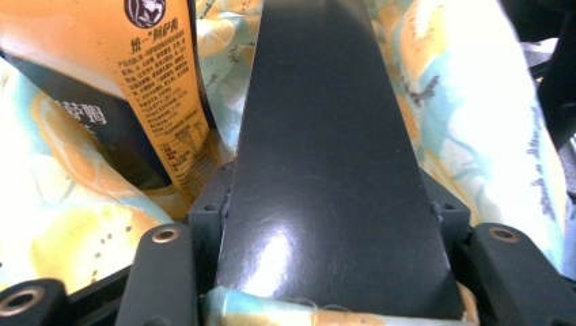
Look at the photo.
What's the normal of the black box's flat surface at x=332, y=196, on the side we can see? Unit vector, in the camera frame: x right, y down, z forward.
[0.00, -0.62, -0.78]
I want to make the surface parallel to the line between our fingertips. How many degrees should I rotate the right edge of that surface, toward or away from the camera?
0 deg
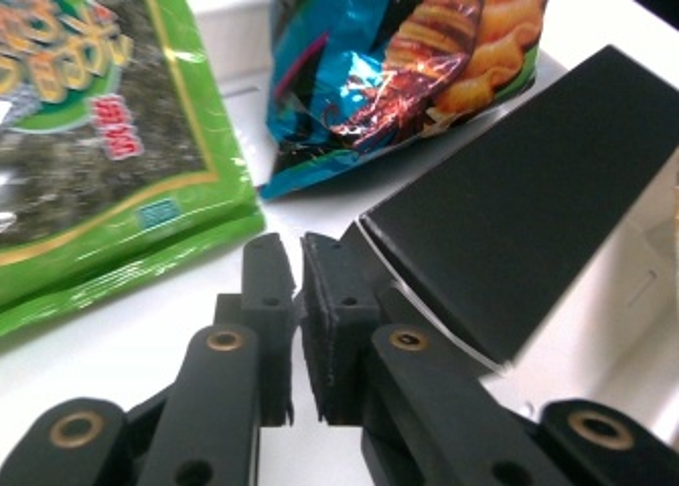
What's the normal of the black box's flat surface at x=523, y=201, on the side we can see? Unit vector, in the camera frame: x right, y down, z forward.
[0.40, -0.51, -0.77]
